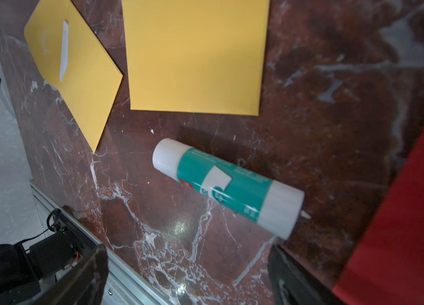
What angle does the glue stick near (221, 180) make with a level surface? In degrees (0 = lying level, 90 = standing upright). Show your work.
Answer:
Ends: right (303, 222); left (155, 147)
Axis, left to right (right, down, forward): x=0.86, y=0.35, z=-0.37
Up: x=-0.47, y=0.24, z=-0.85
Result: 1°
